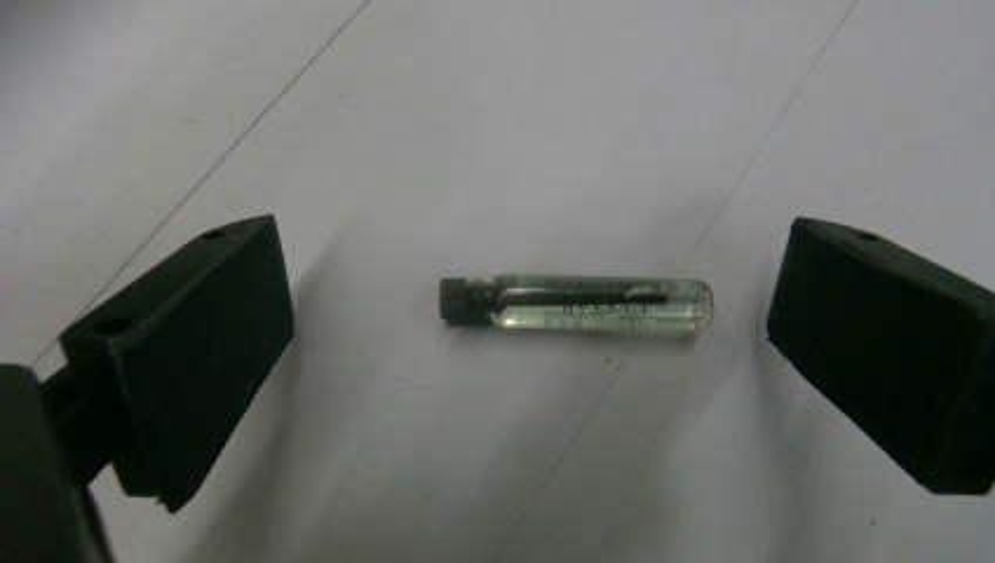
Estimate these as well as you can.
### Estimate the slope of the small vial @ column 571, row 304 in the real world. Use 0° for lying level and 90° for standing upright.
1 degree

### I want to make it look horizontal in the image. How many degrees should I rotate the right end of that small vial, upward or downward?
Turn it 1 degree up

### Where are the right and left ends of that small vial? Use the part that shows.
column 712, row 306 and column 439, row 301

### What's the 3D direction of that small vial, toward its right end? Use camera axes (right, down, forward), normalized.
[1.00, 0.02, 0.03]

